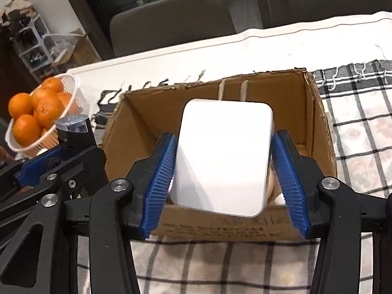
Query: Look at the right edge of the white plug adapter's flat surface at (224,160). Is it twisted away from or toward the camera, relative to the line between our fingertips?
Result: toward
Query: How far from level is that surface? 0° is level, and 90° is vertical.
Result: 31°
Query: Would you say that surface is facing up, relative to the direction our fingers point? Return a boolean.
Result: true
